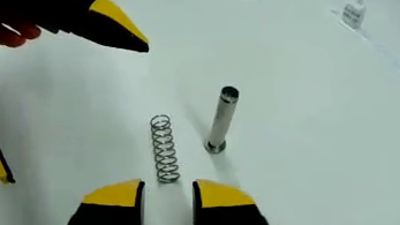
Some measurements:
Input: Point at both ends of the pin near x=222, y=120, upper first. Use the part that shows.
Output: x=232, y=86 and x=212, y=153
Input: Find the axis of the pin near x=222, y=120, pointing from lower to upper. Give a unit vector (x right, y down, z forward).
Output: x=0.11, y=-0.63, z=-0.77
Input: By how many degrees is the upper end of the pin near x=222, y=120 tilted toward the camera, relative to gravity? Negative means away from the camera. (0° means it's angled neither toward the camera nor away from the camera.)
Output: 0
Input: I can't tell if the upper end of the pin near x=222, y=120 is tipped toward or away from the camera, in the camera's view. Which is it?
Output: Toward the camera
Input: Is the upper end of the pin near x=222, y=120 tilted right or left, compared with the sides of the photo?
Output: Right
